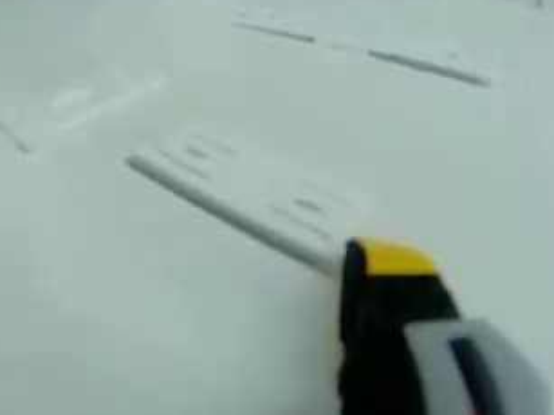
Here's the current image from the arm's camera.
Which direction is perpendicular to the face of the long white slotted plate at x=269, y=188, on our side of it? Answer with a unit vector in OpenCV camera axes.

x=0.15, y=-0.73, z=-0.66

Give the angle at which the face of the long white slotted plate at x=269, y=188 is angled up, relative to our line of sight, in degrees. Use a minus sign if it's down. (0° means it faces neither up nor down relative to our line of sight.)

51

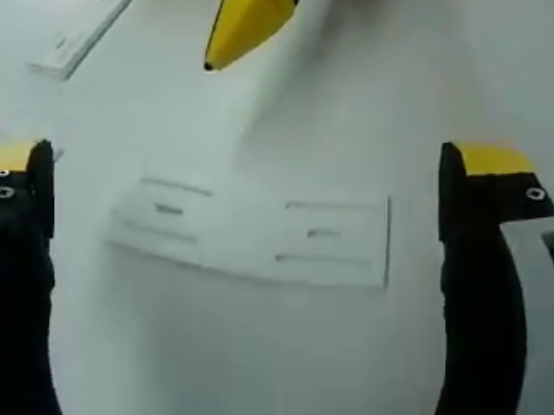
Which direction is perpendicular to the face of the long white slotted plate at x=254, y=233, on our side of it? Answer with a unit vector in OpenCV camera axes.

x=-0.06, y=-0.40, z=-0.91

